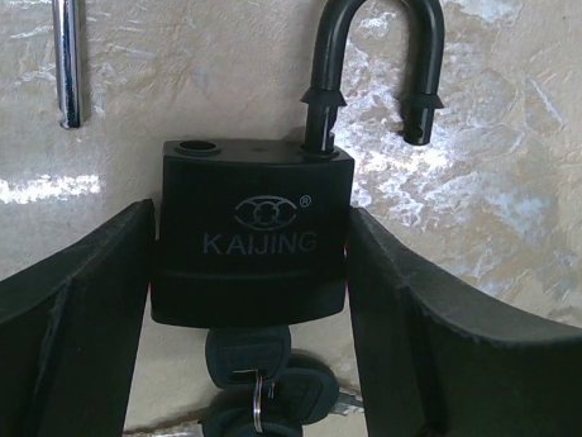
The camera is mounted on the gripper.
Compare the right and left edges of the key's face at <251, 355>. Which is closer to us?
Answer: The left edge.
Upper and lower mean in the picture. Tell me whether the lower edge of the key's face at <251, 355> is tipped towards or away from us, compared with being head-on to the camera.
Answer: Away from us.
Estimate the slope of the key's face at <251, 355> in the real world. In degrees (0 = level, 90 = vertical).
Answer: 7 deg.
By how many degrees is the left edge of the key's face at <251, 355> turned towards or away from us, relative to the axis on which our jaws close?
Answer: 13 deg towards us.
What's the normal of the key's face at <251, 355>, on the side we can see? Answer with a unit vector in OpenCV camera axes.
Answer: [0.26, 0.46, -0.85]
